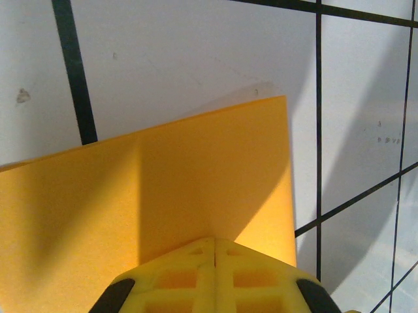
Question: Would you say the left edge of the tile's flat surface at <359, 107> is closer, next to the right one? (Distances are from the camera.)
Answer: yes

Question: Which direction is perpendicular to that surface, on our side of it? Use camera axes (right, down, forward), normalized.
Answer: (0.56, 0.13, -0.82)

